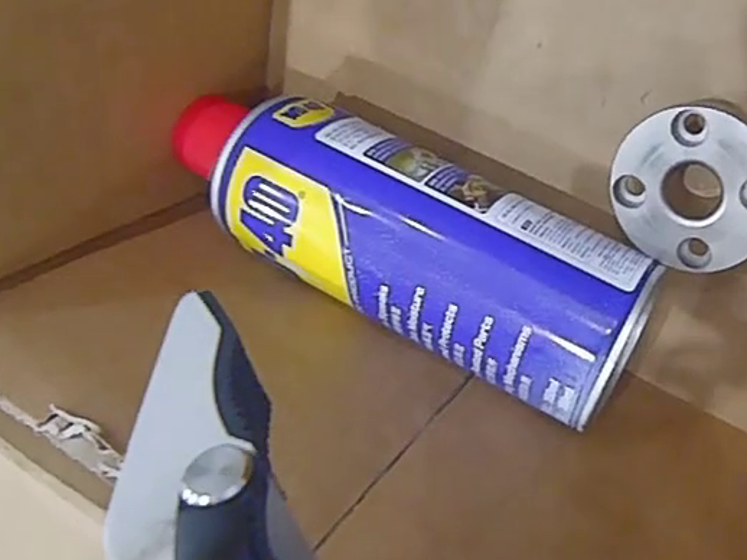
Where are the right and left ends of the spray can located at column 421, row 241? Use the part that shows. column 628, row 358 and column 185, row 108
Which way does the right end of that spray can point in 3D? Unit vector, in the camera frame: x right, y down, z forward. [0.78, 0.48, -0.41]
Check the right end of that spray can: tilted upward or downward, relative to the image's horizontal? down
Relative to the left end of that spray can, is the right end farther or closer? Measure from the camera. closer
